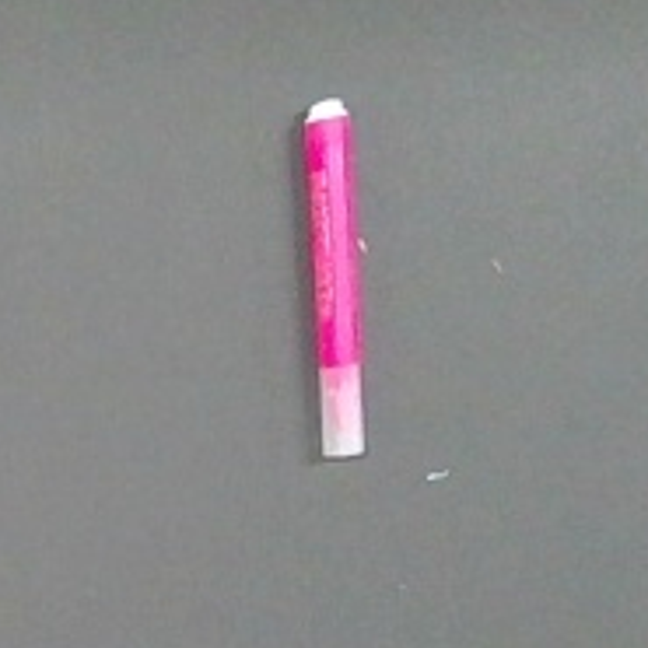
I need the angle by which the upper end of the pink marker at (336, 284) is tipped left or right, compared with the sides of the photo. 3° left
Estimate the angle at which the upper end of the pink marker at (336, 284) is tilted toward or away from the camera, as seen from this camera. 0°
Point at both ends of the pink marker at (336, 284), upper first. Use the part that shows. (326, 99) and (345, 457)
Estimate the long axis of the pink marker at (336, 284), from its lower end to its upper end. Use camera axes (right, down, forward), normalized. [-0.10, -0.99, -0.02]
